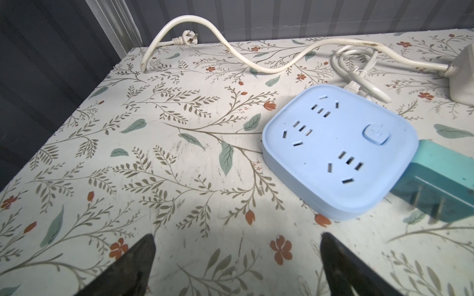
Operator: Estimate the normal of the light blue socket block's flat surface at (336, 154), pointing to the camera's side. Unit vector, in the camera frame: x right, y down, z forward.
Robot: (-0.13, -0.54, -0.83)
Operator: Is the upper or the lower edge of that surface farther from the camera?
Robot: The upper edge
